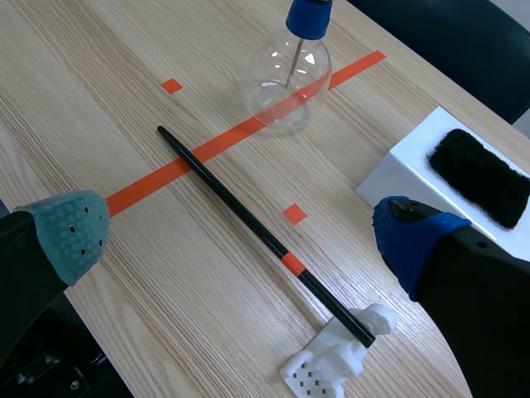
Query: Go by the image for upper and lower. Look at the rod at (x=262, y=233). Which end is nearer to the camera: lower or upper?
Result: lower
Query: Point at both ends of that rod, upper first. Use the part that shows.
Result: (x=159, y=126) and (x=371, y=344)
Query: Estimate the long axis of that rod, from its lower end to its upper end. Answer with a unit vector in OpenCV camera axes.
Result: [-0.67, -0.65, 0.35]
